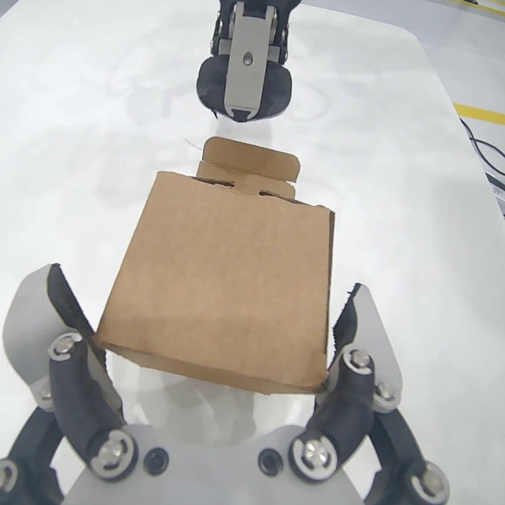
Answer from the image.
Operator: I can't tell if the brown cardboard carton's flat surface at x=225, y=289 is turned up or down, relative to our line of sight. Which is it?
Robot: Up
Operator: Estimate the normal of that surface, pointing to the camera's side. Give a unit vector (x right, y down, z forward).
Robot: x=0.18, y=-0.51, z=-0.84
